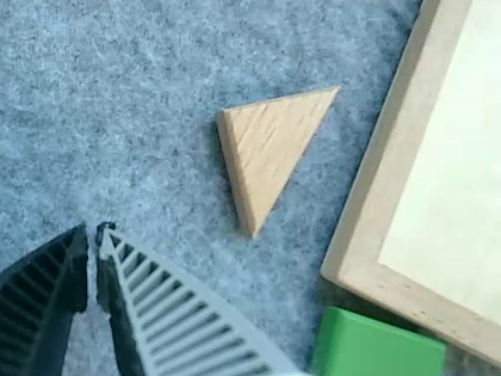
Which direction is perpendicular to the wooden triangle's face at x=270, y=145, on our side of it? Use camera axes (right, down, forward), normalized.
[0.42, -0.03, -0.91]
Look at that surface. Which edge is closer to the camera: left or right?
Left.
